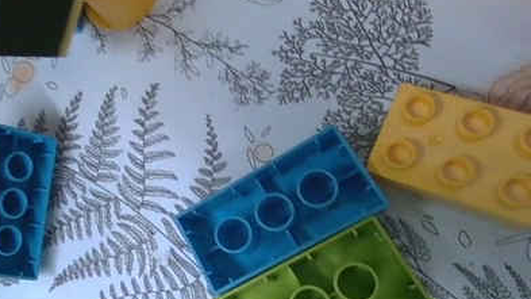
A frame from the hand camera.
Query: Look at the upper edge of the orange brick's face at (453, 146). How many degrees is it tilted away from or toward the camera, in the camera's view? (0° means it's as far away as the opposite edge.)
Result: away by 12 deg
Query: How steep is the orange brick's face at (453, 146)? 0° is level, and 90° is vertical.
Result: 1 deg
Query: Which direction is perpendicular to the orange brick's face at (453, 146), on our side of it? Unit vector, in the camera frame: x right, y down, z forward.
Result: x=-0.16, y=-0.20, z=-0.97
